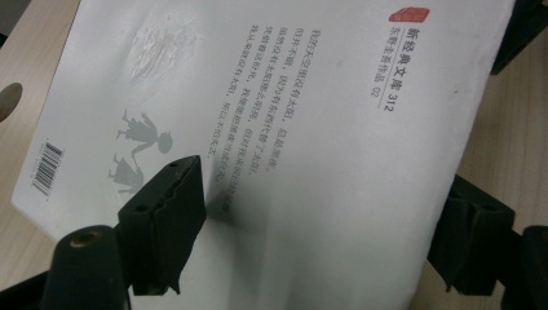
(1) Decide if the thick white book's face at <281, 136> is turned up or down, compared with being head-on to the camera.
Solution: Up
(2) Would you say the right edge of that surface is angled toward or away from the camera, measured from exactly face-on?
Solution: Toward
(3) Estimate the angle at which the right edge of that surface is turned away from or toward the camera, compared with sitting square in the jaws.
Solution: Toward by 27°
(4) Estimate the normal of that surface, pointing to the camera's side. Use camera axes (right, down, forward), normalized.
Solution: (-0.46, -0.13, -0.88)
